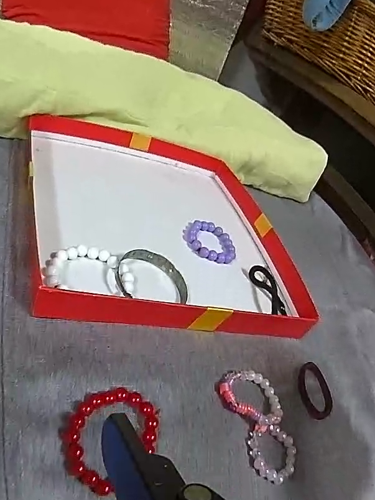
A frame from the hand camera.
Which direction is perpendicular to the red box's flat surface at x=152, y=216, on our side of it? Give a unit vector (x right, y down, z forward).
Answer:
x=0.45, y=-0.71, z=-0.54
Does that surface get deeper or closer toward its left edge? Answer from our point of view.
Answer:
closer
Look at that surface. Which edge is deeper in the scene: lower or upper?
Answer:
upper
